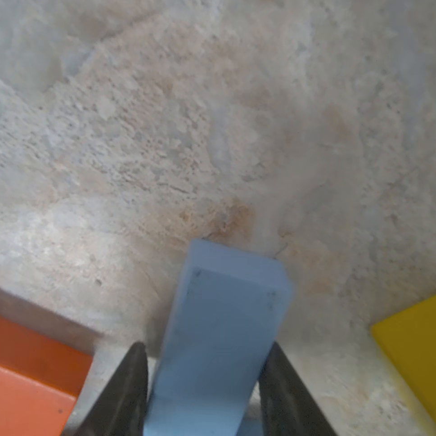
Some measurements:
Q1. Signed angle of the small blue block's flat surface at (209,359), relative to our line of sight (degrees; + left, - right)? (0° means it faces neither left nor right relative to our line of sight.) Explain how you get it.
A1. Normal (right, down, forward): x=0.04, y=0.35, z=-0.93
Result: -1

